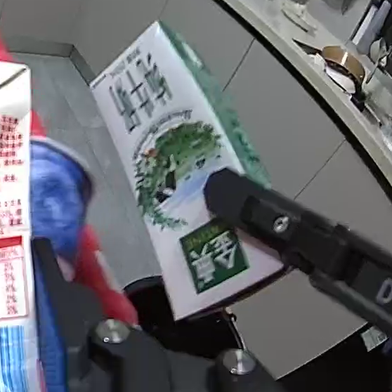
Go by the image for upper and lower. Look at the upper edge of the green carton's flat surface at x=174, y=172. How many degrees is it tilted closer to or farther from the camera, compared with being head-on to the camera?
7 degrees farther
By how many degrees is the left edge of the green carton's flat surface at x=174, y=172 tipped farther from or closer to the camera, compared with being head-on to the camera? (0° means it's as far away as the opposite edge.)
28 degrees farther
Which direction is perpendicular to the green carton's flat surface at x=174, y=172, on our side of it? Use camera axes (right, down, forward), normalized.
x=-0.42, y=-0.07, z=-0.90
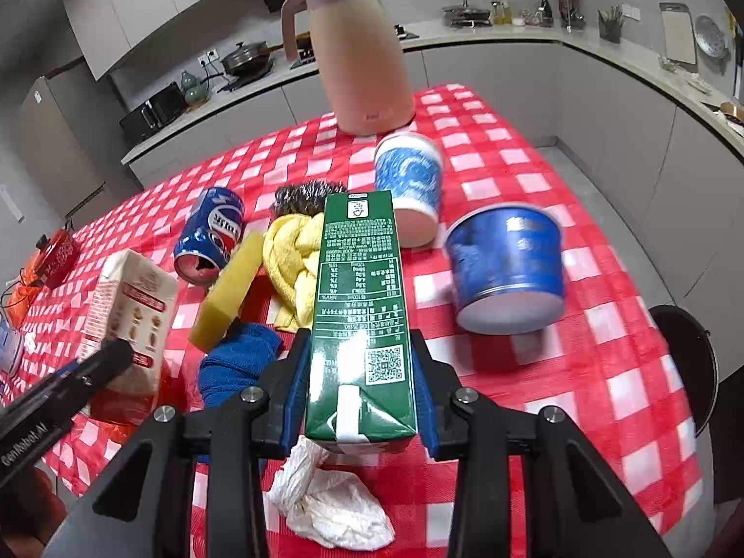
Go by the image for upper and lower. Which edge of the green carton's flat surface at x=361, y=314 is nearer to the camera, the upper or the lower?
lower
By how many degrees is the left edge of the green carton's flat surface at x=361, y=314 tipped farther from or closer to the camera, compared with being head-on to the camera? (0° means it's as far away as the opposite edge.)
6 degrees farther
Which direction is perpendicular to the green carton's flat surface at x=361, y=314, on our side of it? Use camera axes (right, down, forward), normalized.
x=-0.07, y=-0.60, z=-0.80
